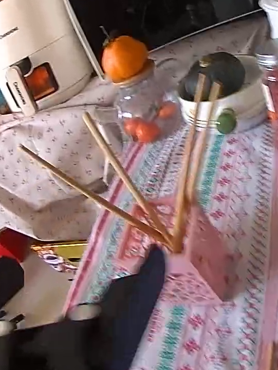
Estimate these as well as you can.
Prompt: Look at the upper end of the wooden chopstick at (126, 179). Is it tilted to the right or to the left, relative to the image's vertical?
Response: left

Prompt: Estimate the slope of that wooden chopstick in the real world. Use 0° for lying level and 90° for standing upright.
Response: 51 degrees

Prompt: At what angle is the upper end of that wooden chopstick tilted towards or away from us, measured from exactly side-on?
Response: away by 8 degrees

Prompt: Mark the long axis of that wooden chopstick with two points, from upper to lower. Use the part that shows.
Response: (83, 112) and (172, 243)

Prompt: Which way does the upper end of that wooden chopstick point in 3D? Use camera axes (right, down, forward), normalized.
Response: [-0.58, -0.81, 0.09]

